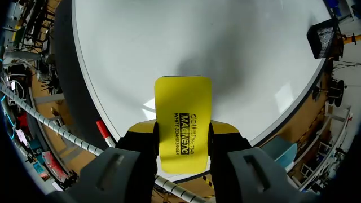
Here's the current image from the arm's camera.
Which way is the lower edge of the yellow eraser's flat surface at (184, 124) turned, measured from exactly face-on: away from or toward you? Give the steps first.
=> Normal (right, down, forward): x=-0.03, y=0.16, z=-0.99
Result: away
